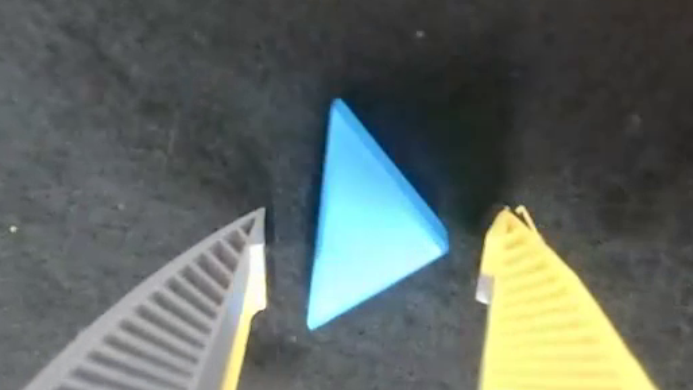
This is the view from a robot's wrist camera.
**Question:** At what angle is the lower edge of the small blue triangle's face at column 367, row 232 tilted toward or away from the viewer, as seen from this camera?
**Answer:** 29 degrees away

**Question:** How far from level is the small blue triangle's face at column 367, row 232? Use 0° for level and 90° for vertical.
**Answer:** 8 degrees

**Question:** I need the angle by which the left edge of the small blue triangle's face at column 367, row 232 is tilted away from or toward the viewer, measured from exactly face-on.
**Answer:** 3 degrees away

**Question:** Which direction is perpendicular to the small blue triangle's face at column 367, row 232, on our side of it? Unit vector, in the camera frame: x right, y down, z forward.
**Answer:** (-0.07, 0.43, -0.90)

